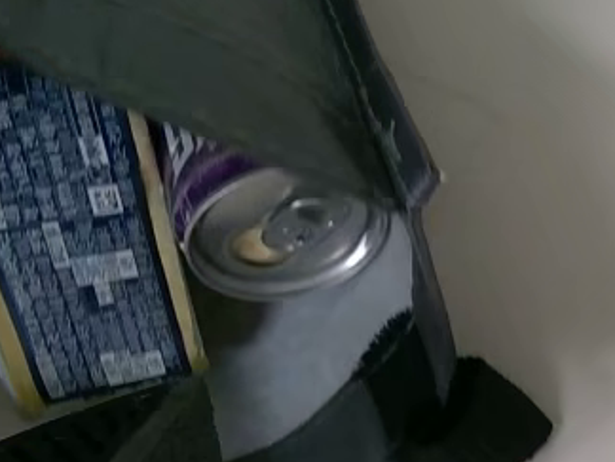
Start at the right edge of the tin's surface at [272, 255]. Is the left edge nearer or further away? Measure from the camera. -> Nearer
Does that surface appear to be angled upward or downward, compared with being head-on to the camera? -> Downward
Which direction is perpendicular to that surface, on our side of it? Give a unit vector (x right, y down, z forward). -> x=0.18, y=0.70, z=-0.69
